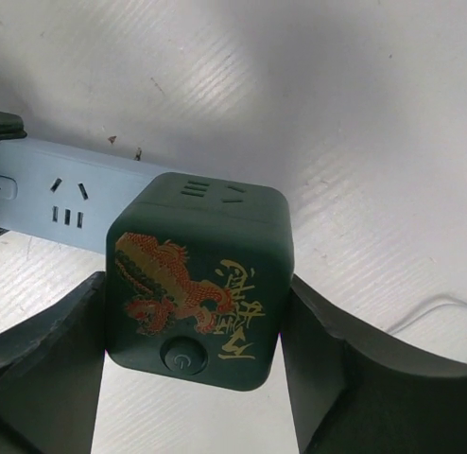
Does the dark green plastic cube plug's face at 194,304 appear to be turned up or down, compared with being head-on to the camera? Down
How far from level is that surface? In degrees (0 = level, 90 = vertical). 2°
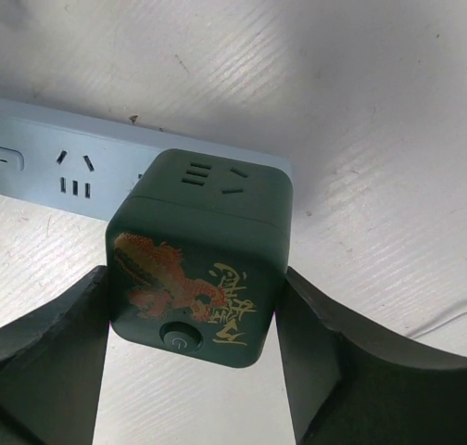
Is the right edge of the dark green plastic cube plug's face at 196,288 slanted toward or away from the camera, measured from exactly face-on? Toward the camera
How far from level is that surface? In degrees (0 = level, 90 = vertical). 4°
